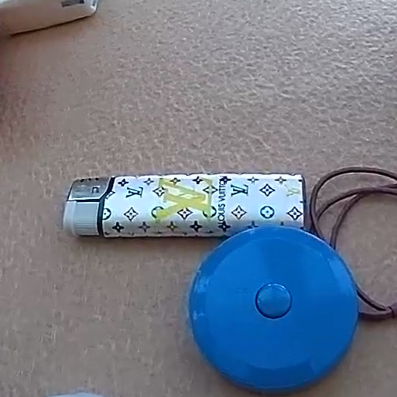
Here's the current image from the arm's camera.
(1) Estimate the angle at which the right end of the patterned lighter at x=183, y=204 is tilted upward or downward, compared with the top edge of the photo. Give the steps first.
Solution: Ends: right x=304, y=201; left x=62, y=212
Result: 3° upward
